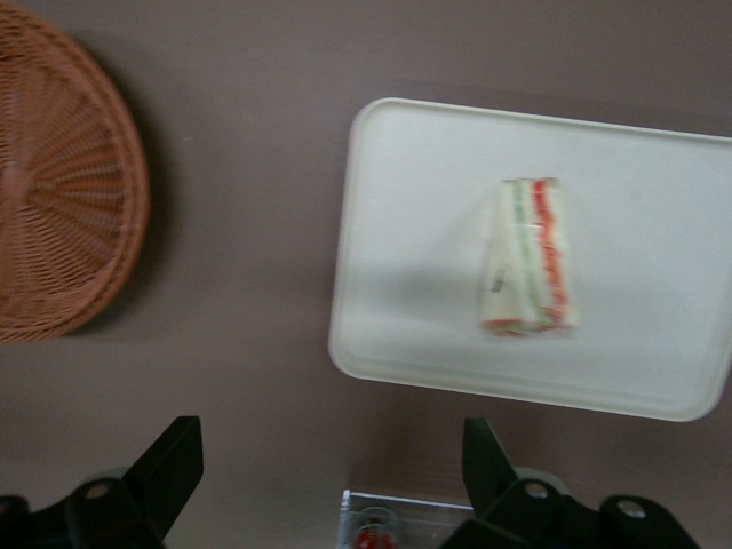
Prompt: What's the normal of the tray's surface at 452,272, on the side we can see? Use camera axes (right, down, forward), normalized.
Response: (-0.08, 0.20, -0.98)

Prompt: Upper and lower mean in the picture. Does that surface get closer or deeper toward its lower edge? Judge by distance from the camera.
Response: deeper

